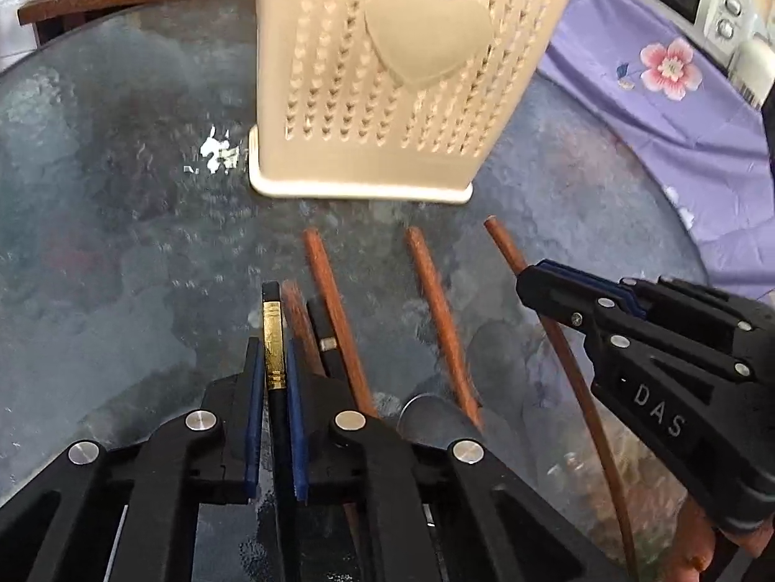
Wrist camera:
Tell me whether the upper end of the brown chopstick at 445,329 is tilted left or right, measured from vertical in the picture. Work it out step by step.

Ends: upper 410,227; lower 474,432
Result: Left

